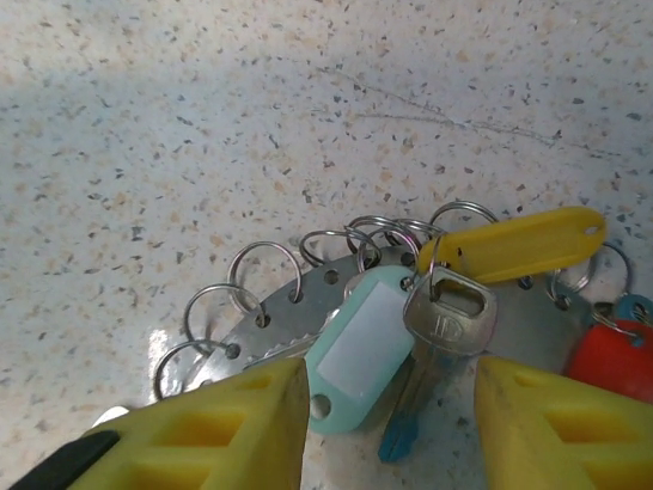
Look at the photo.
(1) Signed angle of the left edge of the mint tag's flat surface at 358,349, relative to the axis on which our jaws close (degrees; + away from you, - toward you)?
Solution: 5
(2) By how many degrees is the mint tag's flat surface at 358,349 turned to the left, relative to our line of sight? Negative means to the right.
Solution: 9
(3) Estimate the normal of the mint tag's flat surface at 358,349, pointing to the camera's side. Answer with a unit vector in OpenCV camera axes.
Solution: (-0.21, -0.26, -0.94)
